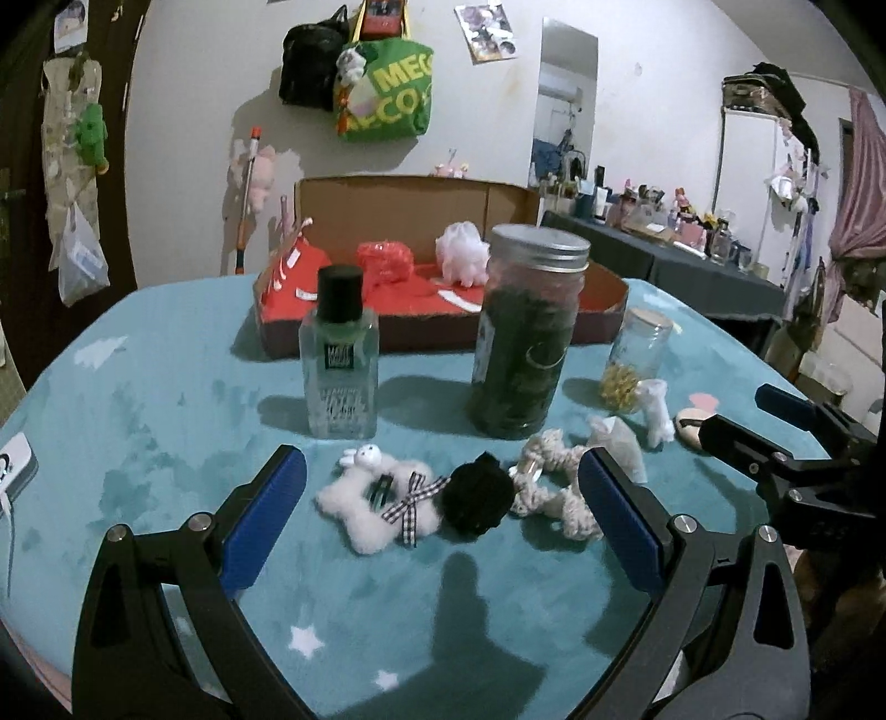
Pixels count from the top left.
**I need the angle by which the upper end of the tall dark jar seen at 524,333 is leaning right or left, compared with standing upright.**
0 degrees.

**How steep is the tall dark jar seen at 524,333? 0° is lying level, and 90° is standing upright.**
88 degrees.

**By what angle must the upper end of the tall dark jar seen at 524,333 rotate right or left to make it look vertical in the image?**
Turn it left by 13 degrees.

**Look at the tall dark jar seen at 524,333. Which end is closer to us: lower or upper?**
The upper end.

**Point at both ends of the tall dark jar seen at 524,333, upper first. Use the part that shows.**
545,227 and 498,439

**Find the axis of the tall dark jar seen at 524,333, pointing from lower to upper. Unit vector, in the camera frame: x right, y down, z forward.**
x=0.10, y=-0.86, z=-0.51

